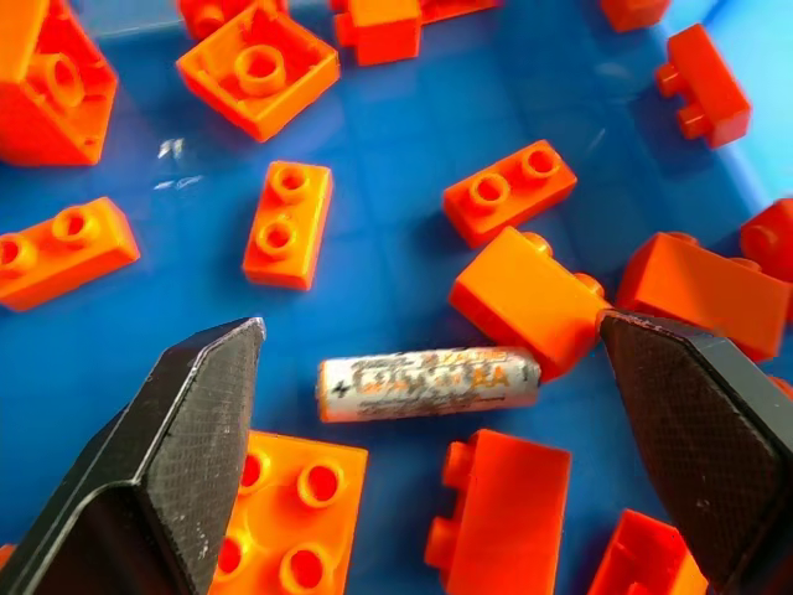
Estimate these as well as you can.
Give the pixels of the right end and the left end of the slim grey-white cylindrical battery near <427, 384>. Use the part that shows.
<540, 375> and <316, 392>
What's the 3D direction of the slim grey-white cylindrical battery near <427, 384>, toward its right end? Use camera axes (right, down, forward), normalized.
x=1.00, y=-0.06, z=0.07
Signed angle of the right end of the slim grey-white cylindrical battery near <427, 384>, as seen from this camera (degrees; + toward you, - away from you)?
-7
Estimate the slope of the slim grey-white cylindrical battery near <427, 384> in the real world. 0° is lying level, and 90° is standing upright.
2 degrees
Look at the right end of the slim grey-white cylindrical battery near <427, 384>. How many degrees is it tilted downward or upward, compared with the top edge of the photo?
Up by 4 degrees
